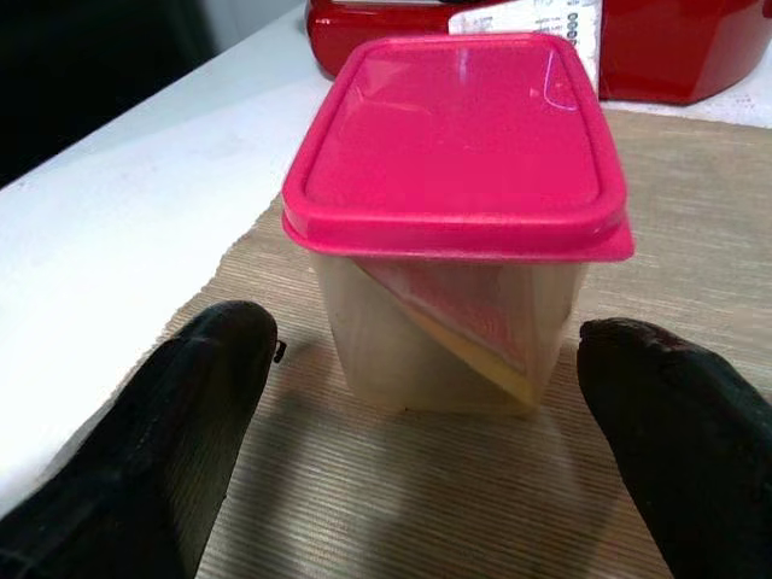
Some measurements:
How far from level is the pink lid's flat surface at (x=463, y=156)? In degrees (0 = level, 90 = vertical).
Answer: 3 degrees.
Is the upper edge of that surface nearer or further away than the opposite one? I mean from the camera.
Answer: Further away.
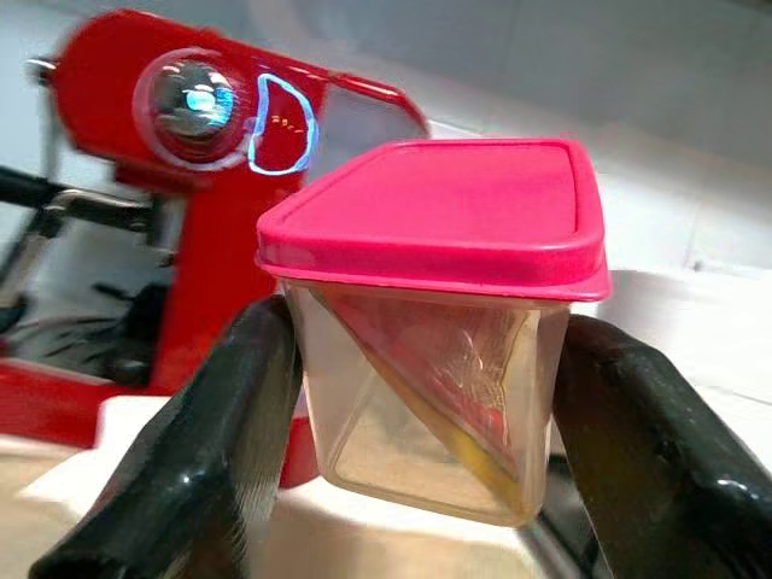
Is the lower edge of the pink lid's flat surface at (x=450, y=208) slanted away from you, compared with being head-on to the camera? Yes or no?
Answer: No.
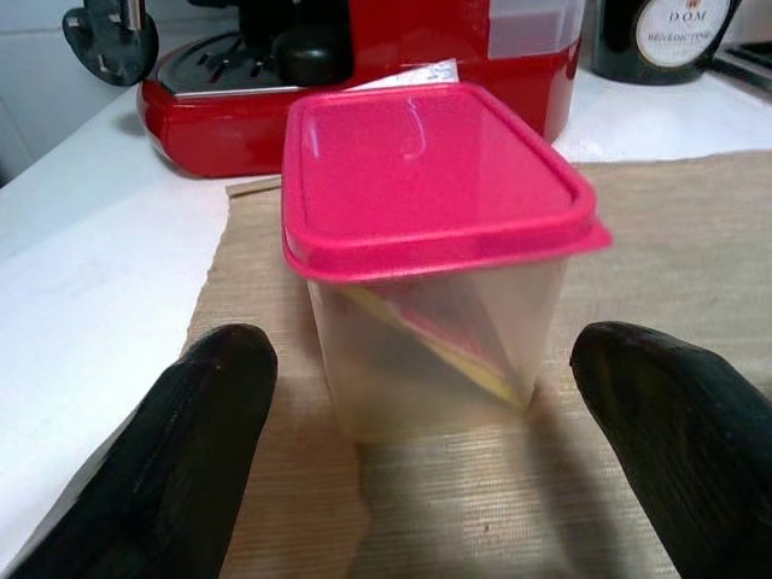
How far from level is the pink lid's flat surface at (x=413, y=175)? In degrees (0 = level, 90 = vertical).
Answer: 1 degree.
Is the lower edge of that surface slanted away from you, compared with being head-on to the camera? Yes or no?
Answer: No.
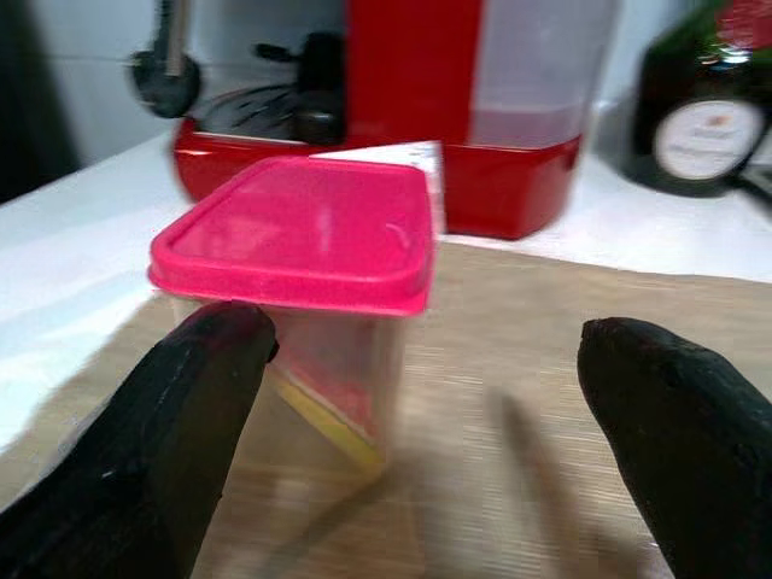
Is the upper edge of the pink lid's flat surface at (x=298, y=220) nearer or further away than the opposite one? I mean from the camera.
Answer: Further away.
